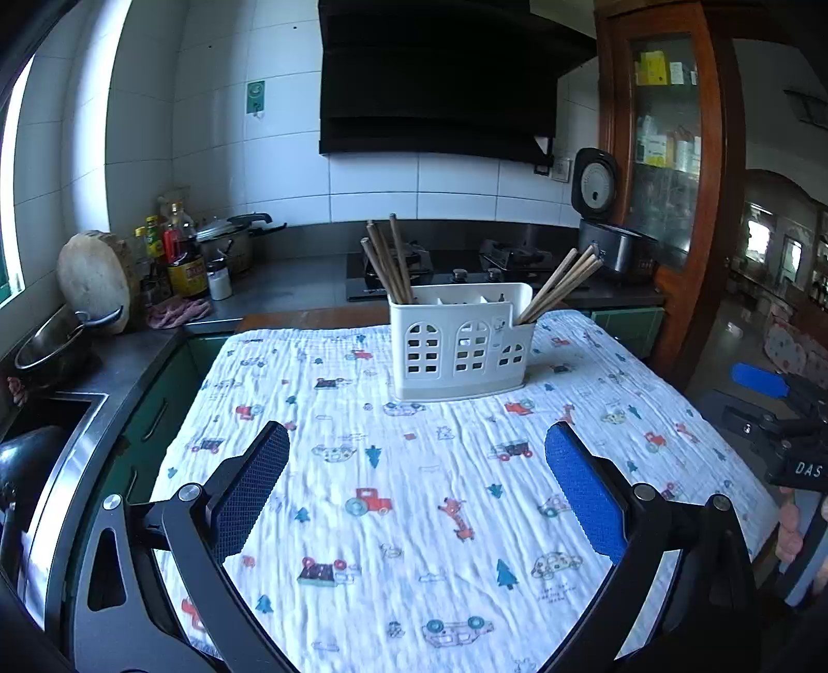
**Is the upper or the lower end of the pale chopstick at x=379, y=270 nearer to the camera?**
The upper end

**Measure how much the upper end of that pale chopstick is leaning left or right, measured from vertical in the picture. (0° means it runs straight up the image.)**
27 degrees left

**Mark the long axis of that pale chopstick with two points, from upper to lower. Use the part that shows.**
x=362, y=237 and x=396, y=304

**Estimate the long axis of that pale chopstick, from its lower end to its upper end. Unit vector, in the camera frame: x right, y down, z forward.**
[-0.32, -0.62, -0.71]

